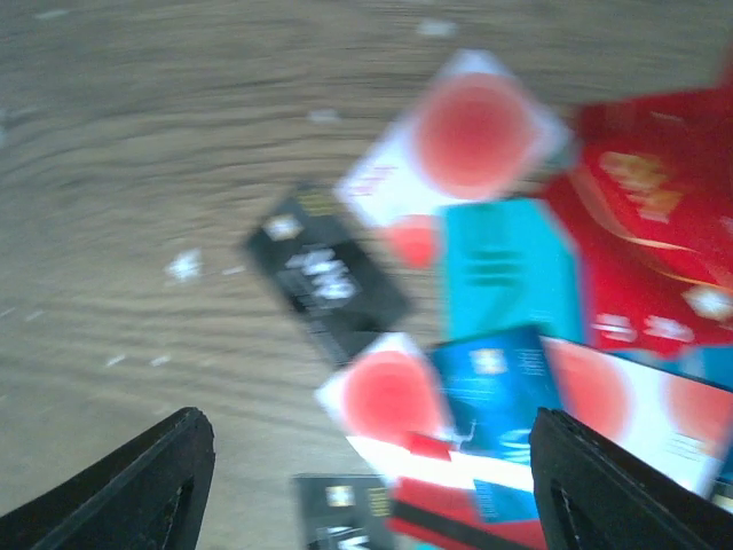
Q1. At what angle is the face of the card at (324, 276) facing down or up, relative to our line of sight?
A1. 6 deg down

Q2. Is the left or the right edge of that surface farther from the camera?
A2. left

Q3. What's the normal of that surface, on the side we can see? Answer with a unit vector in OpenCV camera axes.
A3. [-0.29, 0.10, -0.95]

